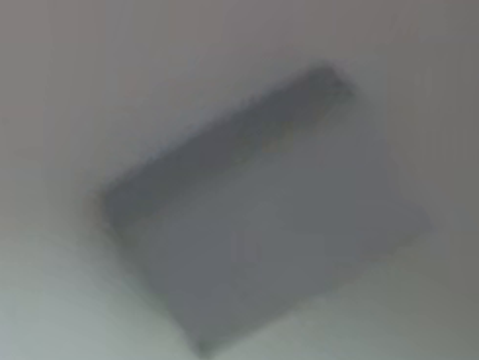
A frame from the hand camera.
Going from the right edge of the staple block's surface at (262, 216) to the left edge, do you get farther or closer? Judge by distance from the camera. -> closer
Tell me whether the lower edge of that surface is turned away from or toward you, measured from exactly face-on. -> away
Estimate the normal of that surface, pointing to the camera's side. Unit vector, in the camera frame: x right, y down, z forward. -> x=0.33, y=0.42, z=-0.84
